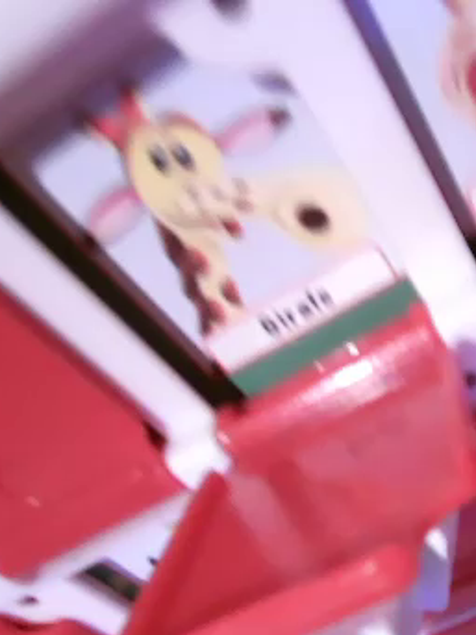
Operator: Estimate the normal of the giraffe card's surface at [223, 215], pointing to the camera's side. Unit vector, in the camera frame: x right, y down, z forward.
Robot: (-0.08, 0.49, -0.87)
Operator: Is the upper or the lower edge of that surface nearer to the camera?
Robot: the upper edge
